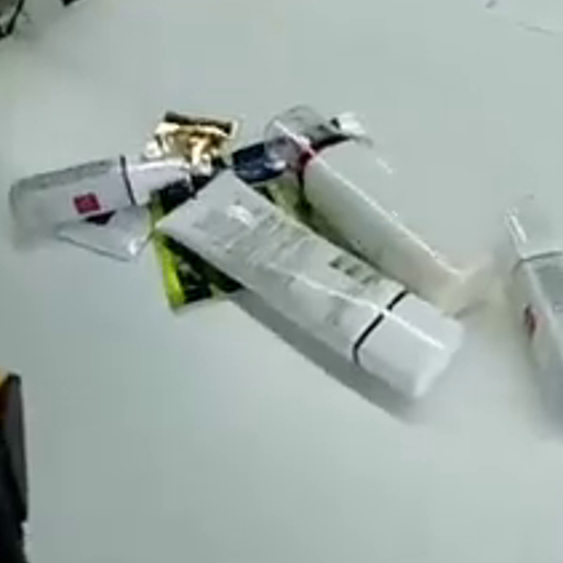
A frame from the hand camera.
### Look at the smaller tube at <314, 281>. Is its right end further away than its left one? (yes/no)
No.

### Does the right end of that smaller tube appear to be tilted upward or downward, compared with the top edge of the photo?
Downward.

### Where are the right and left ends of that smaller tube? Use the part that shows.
<443, 371> and <188, 185>

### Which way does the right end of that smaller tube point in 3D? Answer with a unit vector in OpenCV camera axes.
(0.64, 0.50, -0.58)

